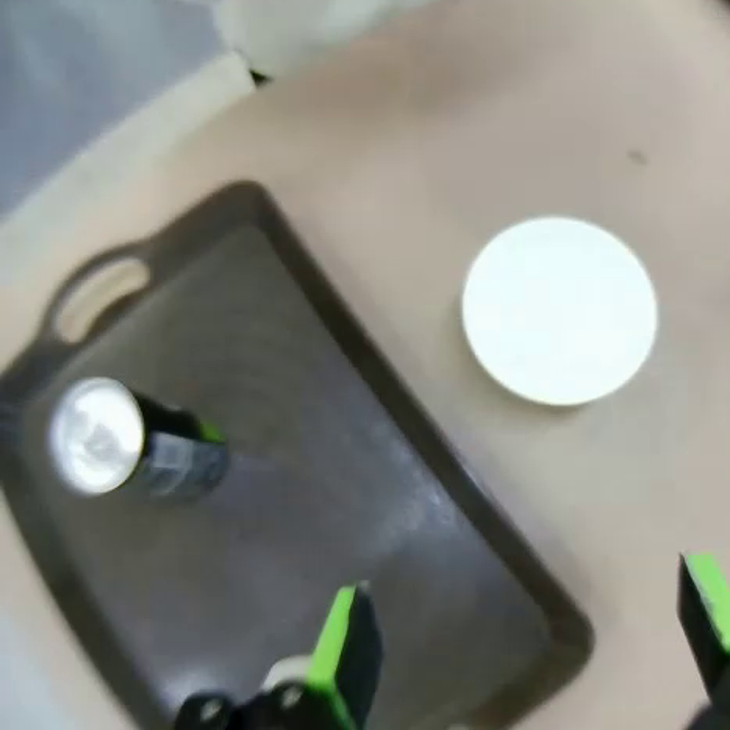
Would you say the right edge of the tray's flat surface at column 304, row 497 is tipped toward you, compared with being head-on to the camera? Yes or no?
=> yes
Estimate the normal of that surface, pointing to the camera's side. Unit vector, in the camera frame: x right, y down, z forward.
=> [-0.12, -0.22, -0.97]
